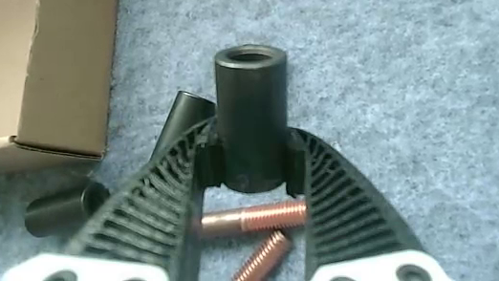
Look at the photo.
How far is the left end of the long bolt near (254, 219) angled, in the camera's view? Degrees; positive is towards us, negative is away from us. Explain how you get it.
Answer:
Ends: left (201, 227); right (306, 211)
Axis, right to left (right, down, forward): [-0.94, 0.16, 0.30]
Result: -18
